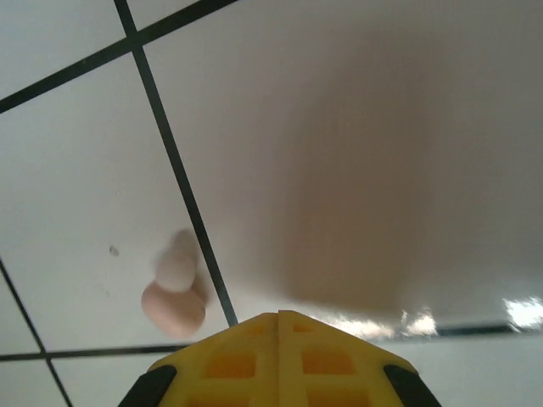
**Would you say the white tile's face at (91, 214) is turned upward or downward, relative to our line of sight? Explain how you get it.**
Normal (right, down, forward): x=-0.29, y=0.27, z=-0.92
Result: down

